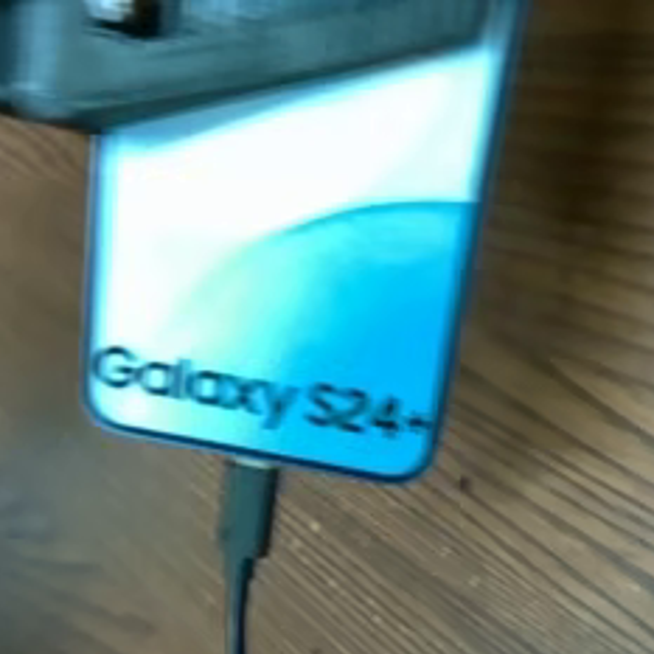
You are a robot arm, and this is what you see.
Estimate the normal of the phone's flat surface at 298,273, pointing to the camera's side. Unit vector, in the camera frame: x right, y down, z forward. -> (-0.17, 0.12, -0.98)
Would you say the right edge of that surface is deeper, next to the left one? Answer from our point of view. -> no
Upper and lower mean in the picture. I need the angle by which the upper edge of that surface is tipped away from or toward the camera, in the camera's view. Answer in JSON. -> {"direction": "toward", "degrees": 4}
